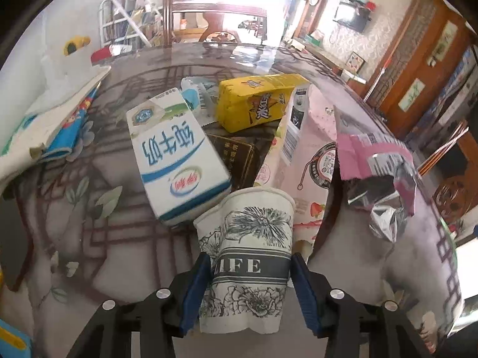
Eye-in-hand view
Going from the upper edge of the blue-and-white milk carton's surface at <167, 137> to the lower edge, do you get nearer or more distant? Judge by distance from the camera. nearer
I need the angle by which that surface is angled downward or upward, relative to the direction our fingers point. 33 deg upward
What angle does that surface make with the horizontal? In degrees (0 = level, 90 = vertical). 14 deg
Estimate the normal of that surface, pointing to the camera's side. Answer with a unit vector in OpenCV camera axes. x=-0.05, y=-0.45, z=-0.89
